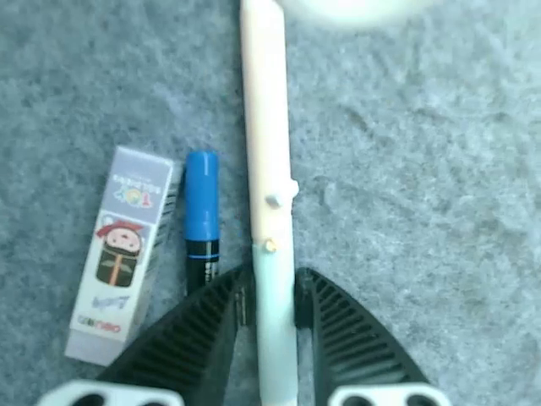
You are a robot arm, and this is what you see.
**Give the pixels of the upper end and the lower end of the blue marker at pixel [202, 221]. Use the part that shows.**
[202, 150] and [201, 294]

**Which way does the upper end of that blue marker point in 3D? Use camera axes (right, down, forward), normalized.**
(0.04, -0.99, -0.15)

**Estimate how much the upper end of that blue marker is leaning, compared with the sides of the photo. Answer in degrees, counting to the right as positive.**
0

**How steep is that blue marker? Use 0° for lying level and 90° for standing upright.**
3°

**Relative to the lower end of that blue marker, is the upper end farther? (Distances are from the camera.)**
No

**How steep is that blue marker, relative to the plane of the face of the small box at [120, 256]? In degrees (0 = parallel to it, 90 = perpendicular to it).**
4°

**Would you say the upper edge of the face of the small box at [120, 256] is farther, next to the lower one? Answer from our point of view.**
No

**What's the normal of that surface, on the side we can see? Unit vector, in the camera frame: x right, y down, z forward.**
(0.01, 0.09, -1.00)

